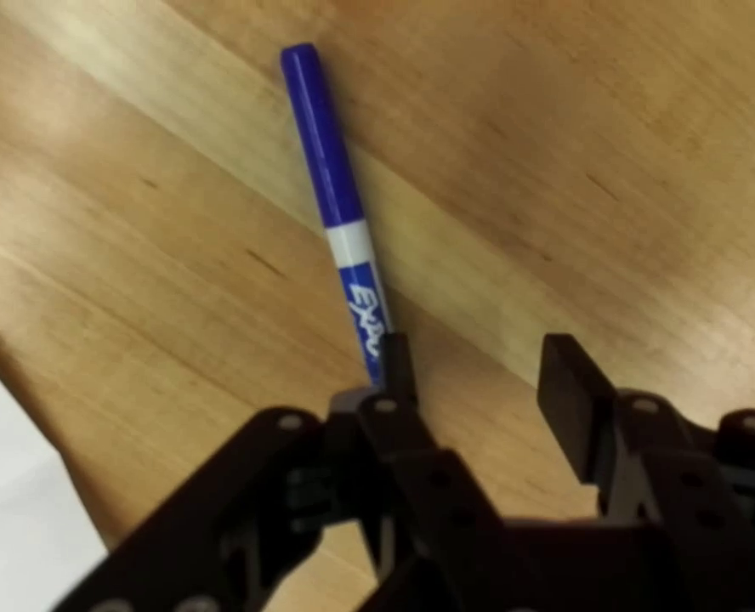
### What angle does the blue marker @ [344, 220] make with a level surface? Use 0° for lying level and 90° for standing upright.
2°

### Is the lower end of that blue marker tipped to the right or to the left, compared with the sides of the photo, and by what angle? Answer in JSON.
{"direction": "right", "degrees": 15}

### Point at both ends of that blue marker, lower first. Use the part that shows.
[387, 382] and [297, 45]

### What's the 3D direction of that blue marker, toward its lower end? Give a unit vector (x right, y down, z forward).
[0.25, 0.95, 0.18]

